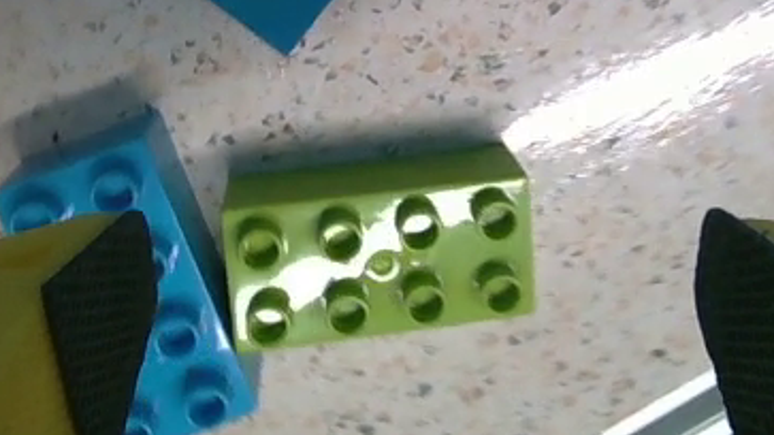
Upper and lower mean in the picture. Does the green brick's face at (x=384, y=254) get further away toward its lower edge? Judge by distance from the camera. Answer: Yes
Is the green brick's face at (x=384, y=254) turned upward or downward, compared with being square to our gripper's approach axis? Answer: Upward
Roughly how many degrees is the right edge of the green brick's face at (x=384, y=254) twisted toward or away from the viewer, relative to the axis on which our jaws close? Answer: 8° away from the viewer
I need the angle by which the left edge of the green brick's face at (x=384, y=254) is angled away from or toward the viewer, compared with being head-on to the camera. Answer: 6° toward the viewer
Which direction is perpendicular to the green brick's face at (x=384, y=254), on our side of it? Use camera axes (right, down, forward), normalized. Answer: (0.09, 0.37, -0.92)
